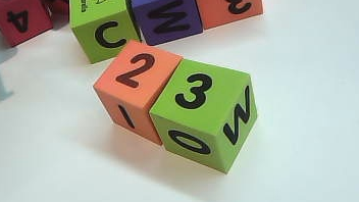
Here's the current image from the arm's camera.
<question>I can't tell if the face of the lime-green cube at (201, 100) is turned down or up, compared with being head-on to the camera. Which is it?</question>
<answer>Up.</answer>
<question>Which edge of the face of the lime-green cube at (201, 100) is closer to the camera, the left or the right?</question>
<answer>The right edge.</answer>
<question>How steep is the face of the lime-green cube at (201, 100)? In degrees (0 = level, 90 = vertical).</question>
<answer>1°.</answer>
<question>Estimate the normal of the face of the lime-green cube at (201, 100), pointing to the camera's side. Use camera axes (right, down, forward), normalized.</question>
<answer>[-0.21, -0.57, -0.80]</answer>
